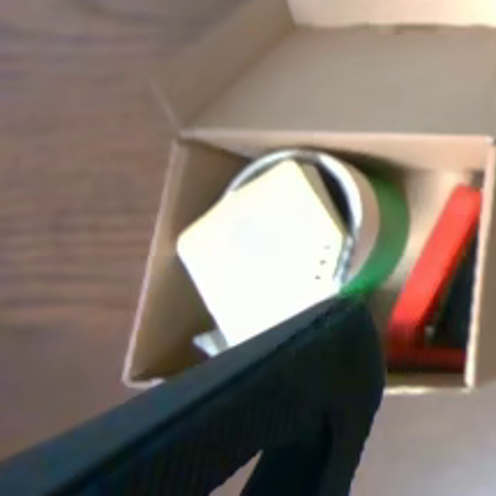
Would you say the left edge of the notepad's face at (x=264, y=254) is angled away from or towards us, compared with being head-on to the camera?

Away from us.

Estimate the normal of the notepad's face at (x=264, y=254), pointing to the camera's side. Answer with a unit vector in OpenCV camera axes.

[-0.50, -0.11, -0.86]

